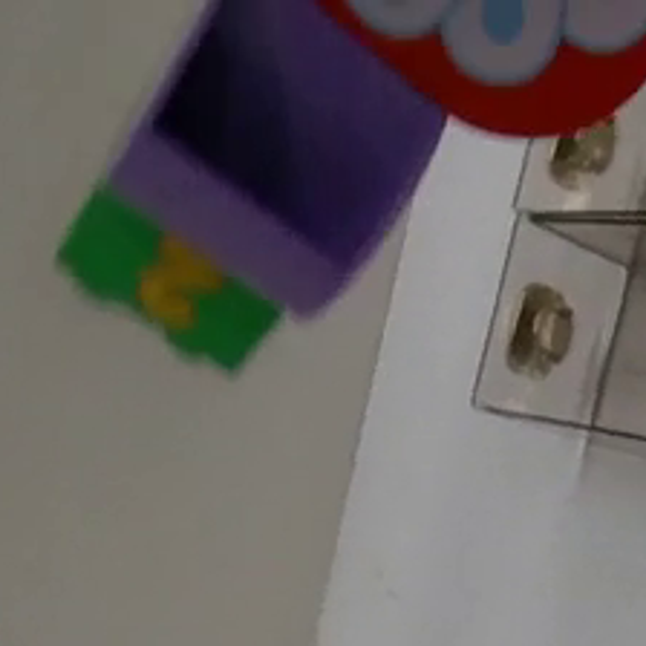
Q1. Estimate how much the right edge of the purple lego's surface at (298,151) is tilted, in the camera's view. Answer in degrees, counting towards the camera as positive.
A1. 3

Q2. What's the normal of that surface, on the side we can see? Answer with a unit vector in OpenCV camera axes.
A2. x=-0.03, y=0.21, z=-0.98

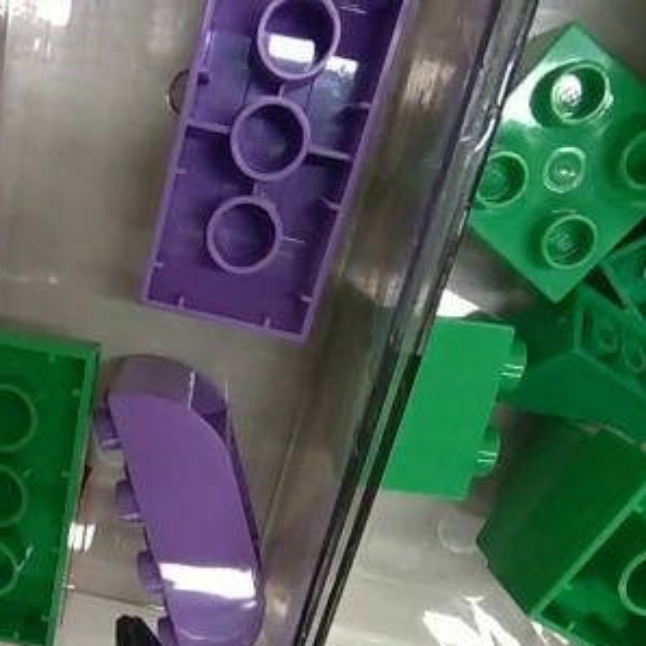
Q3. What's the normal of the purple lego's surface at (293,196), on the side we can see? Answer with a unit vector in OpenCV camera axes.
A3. x=0.08, y=0.14, z=-0.99

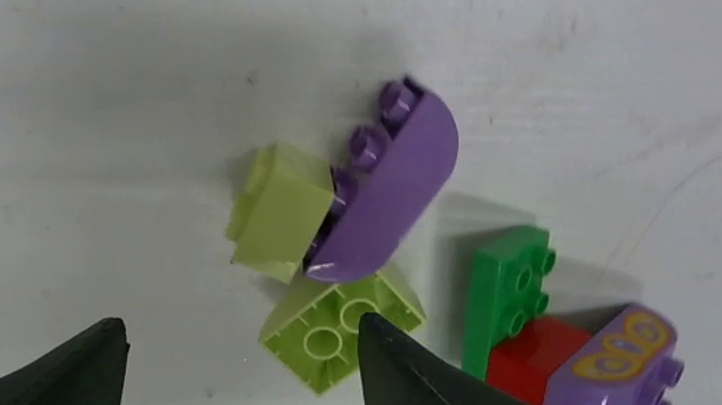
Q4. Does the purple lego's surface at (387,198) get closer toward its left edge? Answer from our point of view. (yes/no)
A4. yes

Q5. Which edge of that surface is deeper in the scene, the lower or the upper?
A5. lower

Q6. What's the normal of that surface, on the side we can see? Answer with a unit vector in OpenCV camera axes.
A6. x=0.11, y=0.34, z=-0.93

